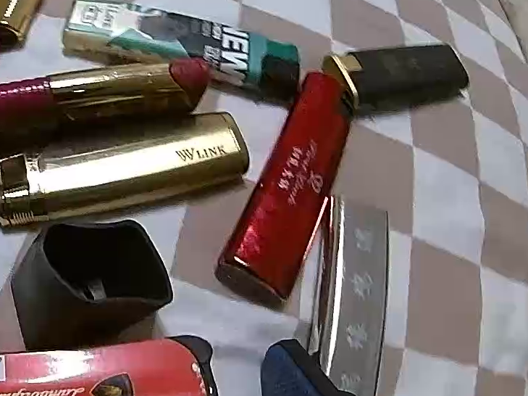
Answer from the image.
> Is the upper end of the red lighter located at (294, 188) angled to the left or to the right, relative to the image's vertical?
To the right
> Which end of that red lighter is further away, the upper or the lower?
The upper end
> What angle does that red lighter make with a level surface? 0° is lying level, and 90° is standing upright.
0 degrees
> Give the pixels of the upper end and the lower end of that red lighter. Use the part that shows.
(332, 76) and (247, 297)
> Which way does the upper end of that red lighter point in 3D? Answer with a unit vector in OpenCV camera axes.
[0.35, -0.78, 0.52]
